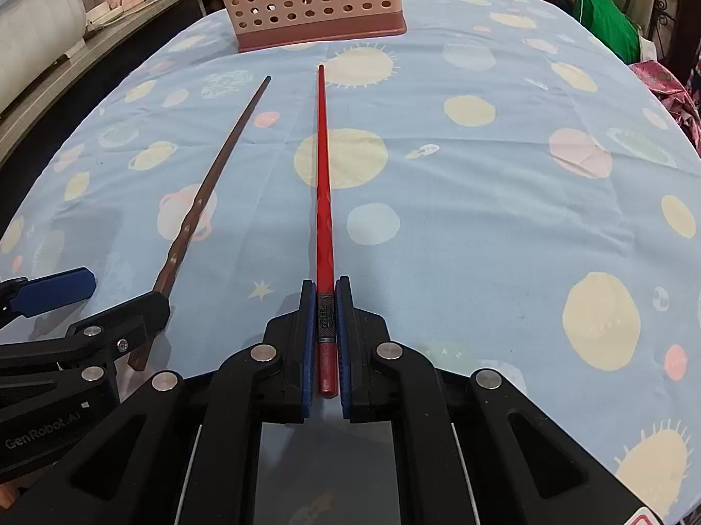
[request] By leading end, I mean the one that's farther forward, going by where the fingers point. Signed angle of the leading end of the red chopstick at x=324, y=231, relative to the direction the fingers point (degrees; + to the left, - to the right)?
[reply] 2
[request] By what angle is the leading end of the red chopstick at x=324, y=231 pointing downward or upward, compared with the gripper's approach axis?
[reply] 35 deg upward
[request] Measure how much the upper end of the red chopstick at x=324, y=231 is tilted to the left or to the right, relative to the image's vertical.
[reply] 1 deg to the left
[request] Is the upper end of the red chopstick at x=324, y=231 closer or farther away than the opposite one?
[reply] farther away
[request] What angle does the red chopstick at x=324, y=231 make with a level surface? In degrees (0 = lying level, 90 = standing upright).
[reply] 2 deg
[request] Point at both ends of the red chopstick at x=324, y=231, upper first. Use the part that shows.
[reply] x=320, y=64 and x=328, y=397
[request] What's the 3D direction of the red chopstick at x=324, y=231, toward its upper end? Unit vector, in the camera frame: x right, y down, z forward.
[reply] [-0.07, -0.85, 0.52]
